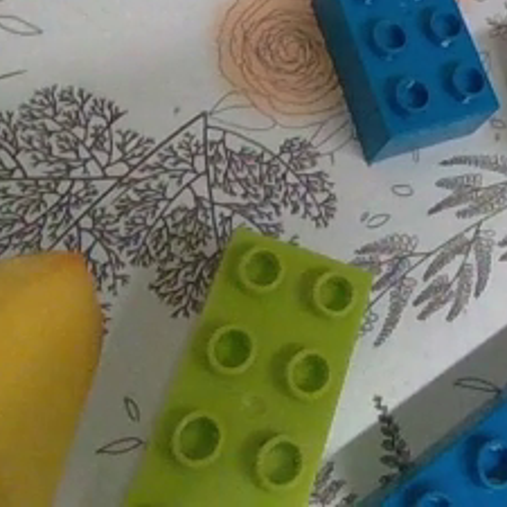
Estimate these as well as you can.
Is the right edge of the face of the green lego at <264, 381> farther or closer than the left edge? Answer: Farther.
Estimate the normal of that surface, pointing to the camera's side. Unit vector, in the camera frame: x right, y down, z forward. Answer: (0.16, -0.24, -0.96)
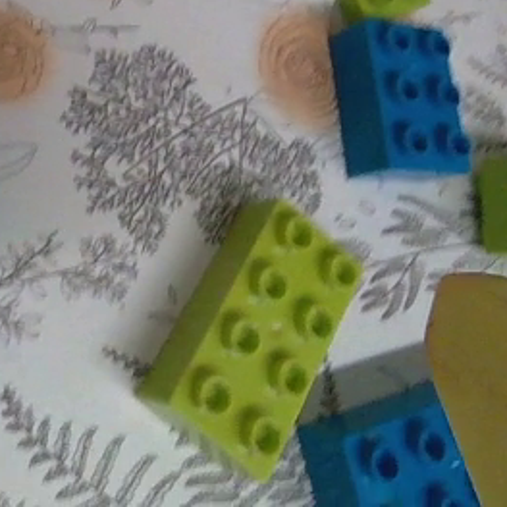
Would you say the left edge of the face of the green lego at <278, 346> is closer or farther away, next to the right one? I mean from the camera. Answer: Closer.
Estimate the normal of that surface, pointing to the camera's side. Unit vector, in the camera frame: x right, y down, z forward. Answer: (0.55, -0.10, -0.83)
